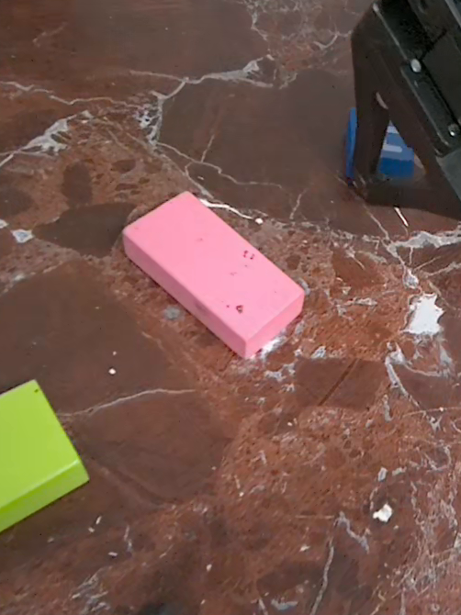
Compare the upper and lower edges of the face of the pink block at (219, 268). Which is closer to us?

the lower edge

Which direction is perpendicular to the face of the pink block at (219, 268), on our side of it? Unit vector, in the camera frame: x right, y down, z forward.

x=0.00, y=-0.52, z=-0.85

